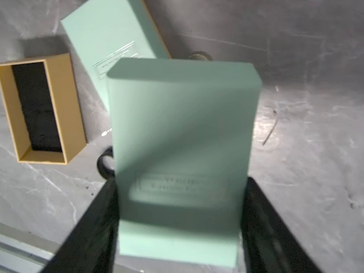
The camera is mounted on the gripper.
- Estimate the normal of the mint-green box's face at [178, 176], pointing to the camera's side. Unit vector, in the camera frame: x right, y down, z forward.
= x=-0.03, y=0.53, z=-0.85
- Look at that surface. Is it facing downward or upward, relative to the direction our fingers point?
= Up
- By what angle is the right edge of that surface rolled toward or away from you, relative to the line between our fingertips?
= 3 deg toward
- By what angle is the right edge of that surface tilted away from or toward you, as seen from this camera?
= 3 deg toward
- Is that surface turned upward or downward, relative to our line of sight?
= Down
